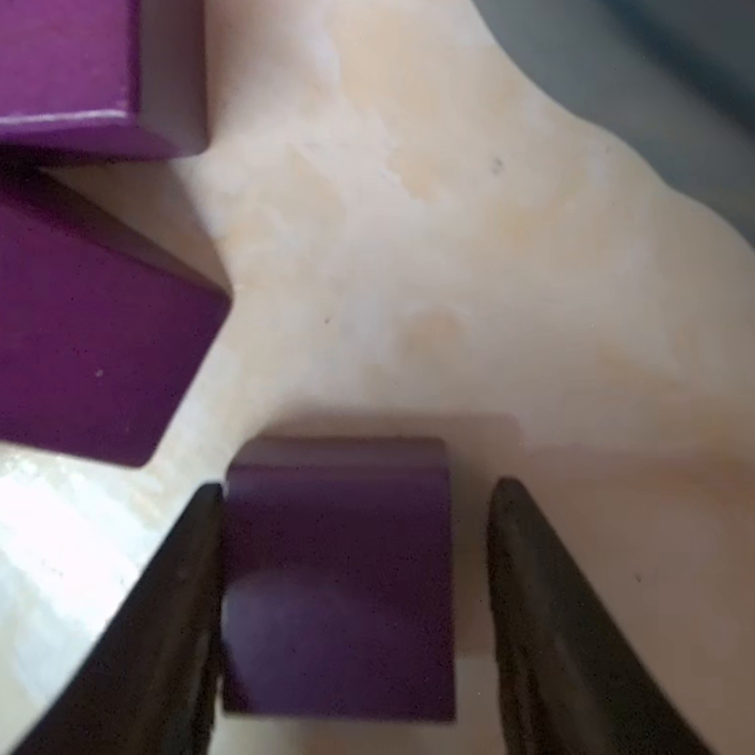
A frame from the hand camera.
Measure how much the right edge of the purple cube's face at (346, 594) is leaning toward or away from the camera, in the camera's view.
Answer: Toward by 5°
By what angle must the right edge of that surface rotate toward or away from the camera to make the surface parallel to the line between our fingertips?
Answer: Turn it away from the camera by 4°
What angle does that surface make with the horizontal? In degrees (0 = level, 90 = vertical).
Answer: 1°
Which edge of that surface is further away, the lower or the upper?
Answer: Lower
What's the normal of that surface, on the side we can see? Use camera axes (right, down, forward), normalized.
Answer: x=-0.04, y=0.20, z=-0.98
